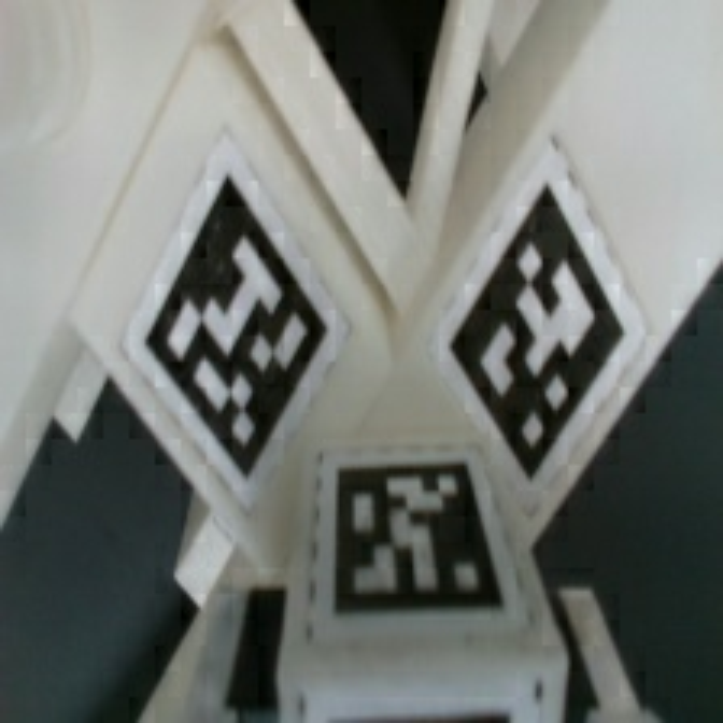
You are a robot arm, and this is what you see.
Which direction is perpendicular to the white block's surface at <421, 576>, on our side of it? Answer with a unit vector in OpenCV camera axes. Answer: x=-0.03, y=-0.92, z=-0.39
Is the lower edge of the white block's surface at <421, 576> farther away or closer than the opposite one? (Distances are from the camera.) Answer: closer
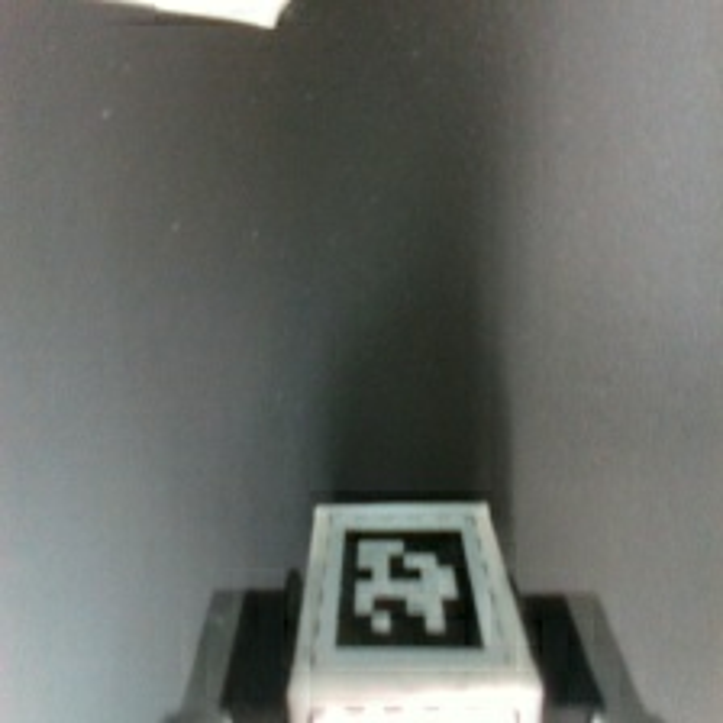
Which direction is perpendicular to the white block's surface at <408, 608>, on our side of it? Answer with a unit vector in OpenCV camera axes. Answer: x=0.03, y=-0.96, z=-0.29
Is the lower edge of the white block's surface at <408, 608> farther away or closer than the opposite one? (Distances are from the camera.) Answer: closer
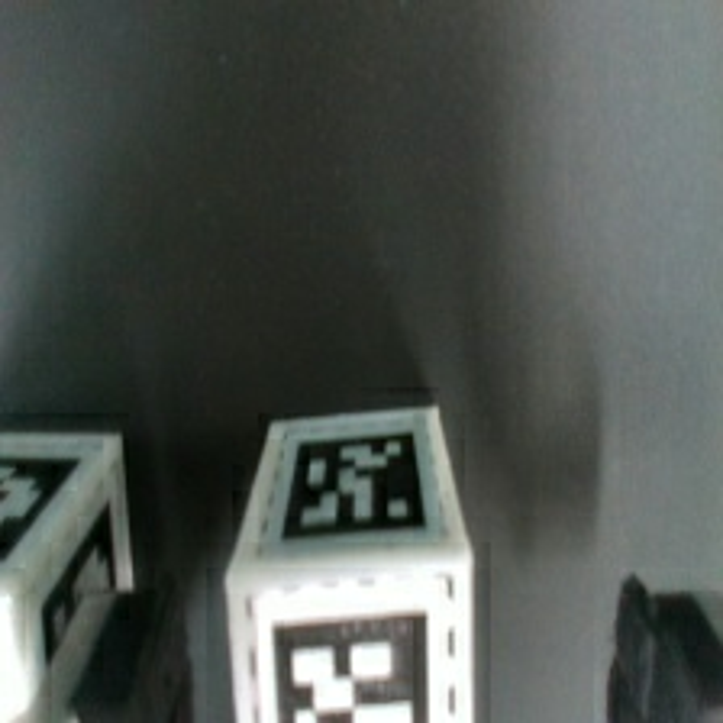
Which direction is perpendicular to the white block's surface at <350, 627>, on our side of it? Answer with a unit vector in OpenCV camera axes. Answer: x=0.01, y=0.28, z=-0.96
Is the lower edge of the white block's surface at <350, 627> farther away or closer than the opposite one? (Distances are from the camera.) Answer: farther away
